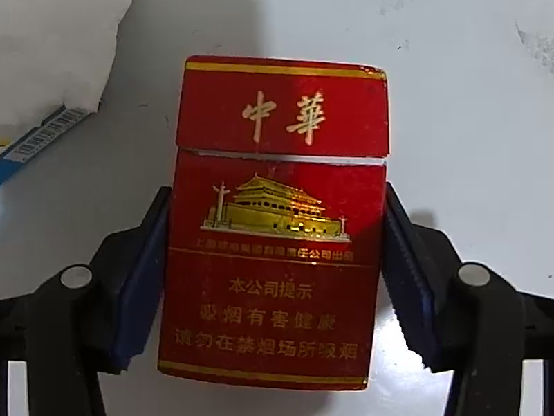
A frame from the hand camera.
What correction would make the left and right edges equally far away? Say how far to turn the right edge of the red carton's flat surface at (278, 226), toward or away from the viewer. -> 0 degrees.
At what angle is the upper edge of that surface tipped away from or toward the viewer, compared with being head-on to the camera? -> 3 degrees toward.
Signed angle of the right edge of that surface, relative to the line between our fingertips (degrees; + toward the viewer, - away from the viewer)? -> 1
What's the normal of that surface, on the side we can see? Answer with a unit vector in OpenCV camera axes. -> (-0.01, 0.00, -1.00)
